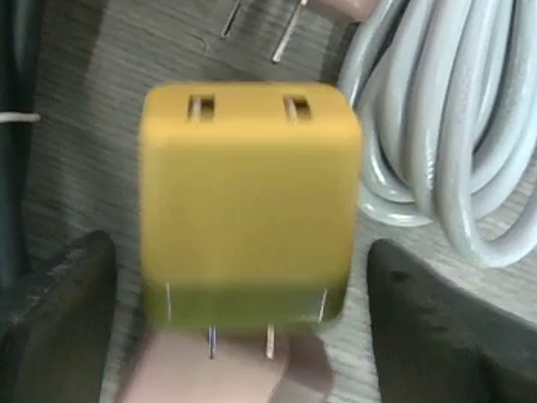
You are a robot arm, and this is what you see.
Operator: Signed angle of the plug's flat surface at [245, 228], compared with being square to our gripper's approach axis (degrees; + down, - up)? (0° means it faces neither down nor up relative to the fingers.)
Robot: -30
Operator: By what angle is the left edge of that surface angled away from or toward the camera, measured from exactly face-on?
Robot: 4 degrees toward
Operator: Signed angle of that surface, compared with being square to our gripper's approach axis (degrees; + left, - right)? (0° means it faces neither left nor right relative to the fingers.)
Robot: -4
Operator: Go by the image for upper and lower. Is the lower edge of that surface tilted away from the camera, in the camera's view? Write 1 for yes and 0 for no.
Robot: 1
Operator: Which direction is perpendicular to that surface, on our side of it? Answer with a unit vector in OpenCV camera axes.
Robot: [0.09, 0.37, -0.92]
